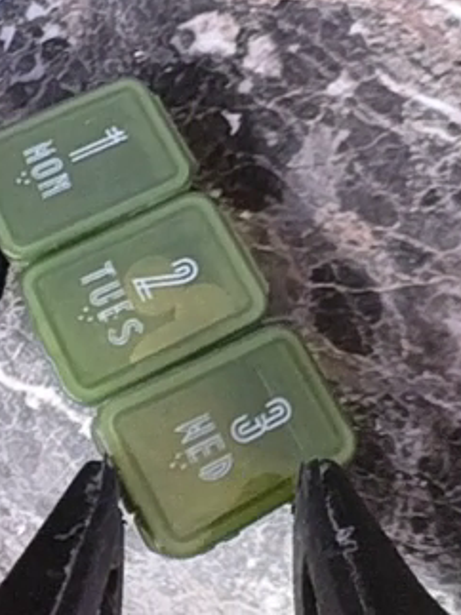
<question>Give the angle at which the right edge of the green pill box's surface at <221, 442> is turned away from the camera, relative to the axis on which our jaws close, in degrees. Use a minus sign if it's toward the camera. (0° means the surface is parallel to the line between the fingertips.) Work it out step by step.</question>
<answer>Normal (right, down, forward): (0.12, -0.24, -0.96)
Line between the fingertips: (1.00, -0.01, 0.02)
Result: 6</answer>
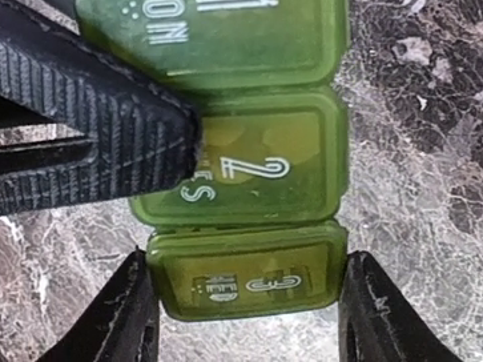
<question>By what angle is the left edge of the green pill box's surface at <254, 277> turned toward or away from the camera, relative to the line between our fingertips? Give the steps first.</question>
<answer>Normal (right, down, forward): (-0.03, 0.58, -0.81)
Line between the fingertips: (1.00, 0.00, -0.03)
Result: 0 deg</answer>
